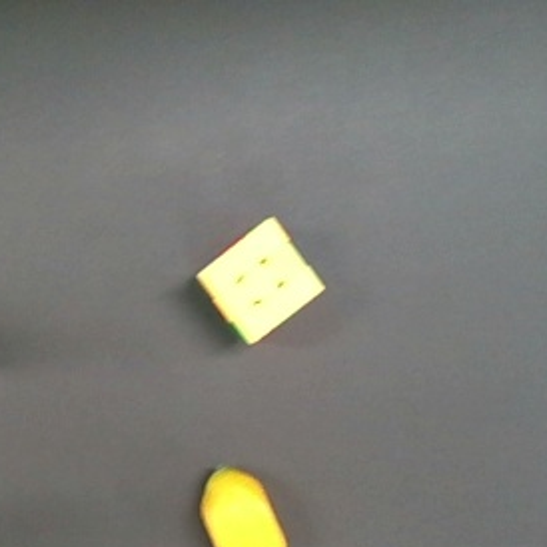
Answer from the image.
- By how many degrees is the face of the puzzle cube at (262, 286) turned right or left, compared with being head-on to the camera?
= right by 7 degrees
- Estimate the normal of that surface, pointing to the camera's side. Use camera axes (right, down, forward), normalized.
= x=0.13, y=-0.02, z=-0.99
